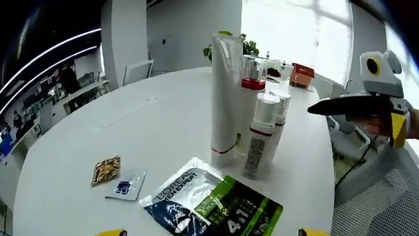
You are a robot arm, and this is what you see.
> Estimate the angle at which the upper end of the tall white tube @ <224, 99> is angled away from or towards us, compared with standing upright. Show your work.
Ends: upper <226, 34>; lower <221, 167>
Axis, lower to upper (right, down, forward): (-0.01, -0.90, -0.44)
Up: (0.01, -0.90, -0.44)
Result: 0°
